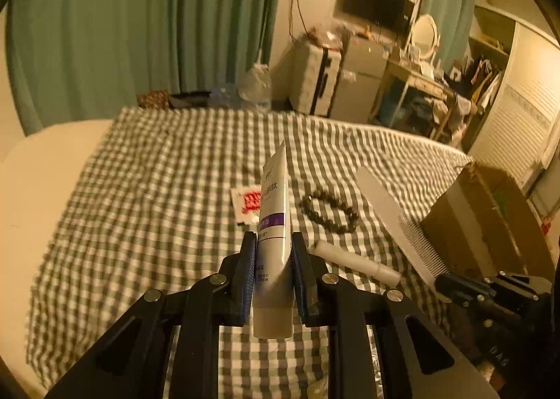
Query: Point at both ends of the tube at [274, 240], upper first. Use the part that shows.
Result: [276, 141] and [272, 338]
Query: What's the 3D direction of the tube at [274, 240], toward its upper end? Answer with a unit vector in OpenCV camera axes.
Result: (0.01, -0.83, 0.56)
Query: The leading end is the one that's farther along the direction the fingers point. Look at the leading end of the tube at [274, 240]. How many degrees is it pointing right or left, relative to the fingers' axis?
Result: 2° right.
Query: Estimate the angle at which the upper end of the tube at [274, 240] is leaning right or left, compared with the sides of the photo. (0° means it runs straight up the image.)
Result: 1° right.
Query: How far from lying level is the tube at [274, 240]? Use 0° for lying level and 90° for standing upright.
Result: 2°.
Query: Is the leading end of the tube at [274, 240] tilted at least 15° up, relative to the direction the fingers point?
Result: Yep.
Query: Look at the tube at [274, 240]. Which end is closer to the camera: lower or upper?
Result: The lower end.
